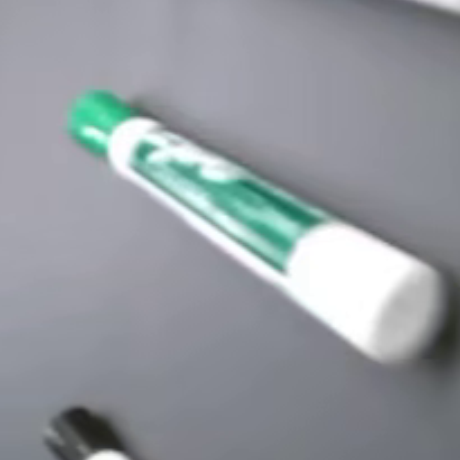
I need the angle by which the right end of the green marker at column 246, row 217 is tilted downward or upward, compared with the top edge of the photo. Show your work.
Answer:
Ends: right column 436, row 340; left column 73, row 104
Result: 33 degrees downward.
